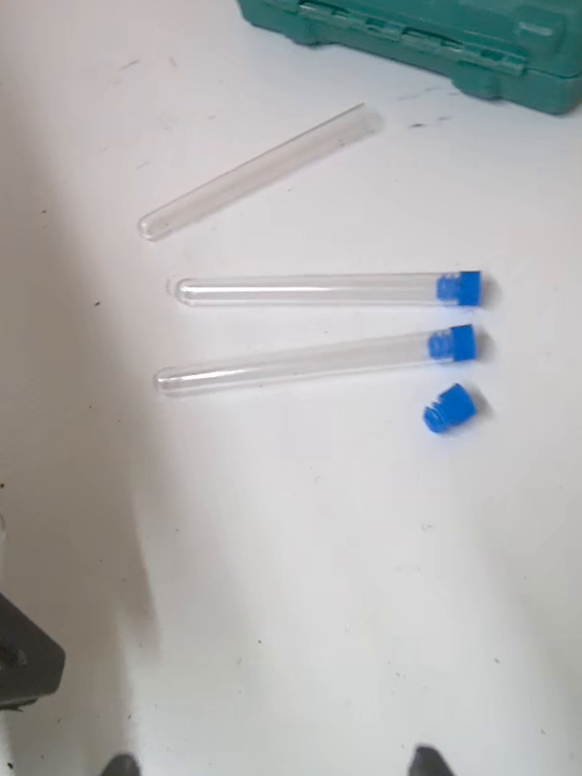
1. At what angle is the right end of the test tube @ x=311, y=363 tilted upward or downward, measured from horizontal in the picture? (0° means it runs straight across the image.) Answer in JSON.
{"direction": "up", "degrees": 8}
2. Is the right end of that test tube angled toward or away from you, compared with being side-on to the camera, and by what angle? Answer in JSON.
{"direction": "toward", "degrees": 4}
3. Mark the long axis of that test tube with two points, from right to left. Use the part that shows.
x=477, y=340 and x=155, y=384
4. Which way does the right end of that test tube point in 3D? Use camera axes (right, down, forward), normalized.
(0.99, -0.12, -0.10)
